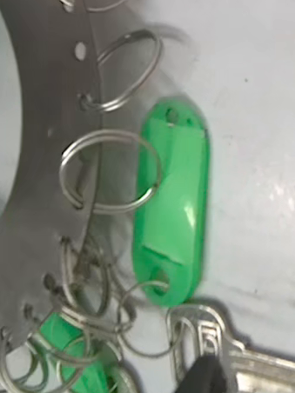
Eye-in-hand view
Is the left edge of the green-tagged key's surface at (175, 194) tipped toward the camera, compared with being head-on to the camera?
No
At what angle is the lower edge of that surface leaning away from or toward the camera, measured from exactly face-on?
11 degrees away from the camera
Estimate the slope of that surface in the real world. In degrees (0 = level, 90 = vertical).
11 degrees
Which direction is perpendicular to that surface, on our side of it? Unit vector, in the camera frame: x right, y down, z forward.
x=-0.62, y=0.16, z=-0.77
